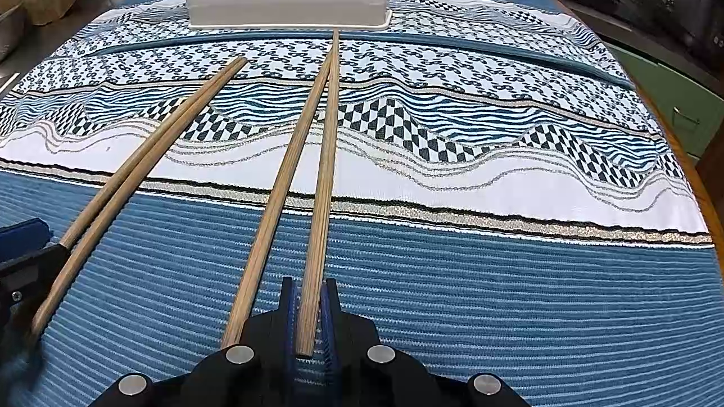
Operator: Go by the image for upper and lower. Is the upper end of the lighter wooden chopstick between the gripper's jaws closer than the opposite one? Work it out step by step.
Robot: Ends: upper <339, 30>; lower <303, 356>
Axis, lower to upper (right, down, forward): (0.01, -0.78, 0.62)
Result: no
